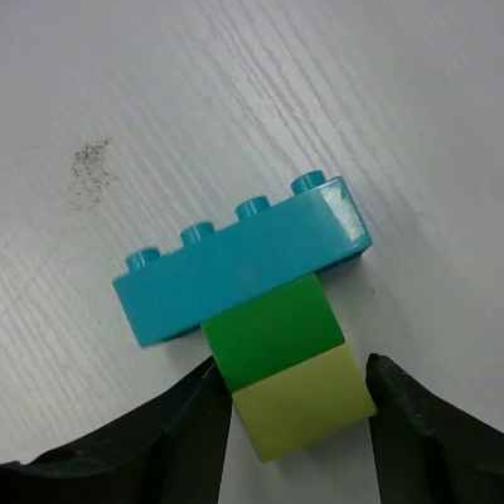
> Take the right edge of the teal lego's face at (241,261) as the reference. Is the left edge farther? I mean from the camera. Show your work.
Normal (right, down, forward): x=-0.15, y=-0.09, z=-0.99
Result: Yes.
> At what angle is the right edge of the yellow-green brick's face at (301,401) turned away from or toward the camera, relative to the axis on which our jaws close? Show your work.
Normal (right, down, forward): x=-0.13, y=-0.09, z=-0.99
Line between the fingertips: x=0.99, y=-0.01, z=-0.11
Result: 1° toward.
